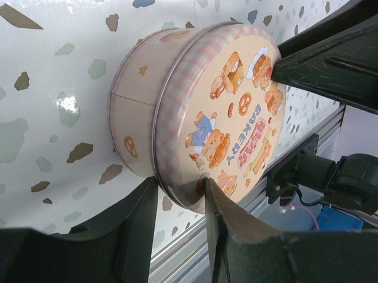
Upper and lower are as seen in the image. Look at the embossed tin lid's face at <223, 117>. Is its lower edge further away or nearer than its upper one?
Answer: Further away.
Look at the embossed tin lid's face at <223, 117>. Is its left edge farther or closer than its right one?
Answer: Closer.
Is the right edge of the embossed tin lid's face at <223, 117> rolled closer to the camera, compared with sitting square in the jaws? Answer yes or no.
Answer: No.
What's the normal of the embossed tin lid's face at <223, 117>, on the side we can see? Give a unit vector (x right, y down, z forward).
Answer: [0.69, 0.27, -0.67]
